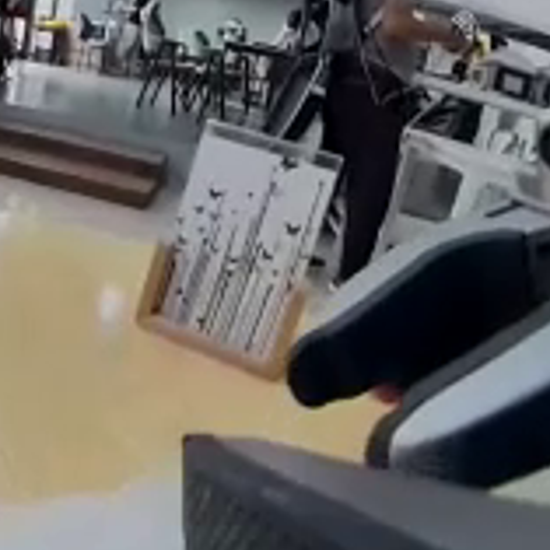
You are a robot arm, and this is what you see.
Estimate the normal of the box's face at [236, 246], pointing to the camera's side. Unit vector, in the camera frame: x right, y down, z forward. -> x=-0.04, y=0.13, z=-0.99
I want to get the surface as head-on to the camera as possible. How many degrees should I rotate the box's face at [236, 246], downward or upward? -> turn it upward by 5°
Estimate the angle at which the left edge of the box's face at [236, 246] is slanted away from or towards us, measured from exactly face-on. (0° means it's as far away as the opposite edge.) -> away from us by 6°
